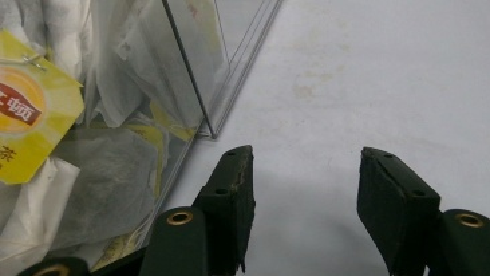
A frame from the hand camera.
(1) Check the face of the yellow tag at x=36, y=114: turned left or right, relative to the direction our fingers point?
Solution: Right
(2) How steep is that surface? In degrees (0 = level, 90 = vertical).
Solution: 47 deg
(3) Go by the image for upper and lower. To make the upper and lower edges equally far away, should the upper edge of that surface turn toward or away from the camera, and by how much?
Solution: Turn it away from the camera by 2 deg
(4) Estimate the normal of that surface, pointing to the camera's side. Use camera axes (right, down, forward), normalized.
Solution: x=0.06, y=0.09, z=-0.99
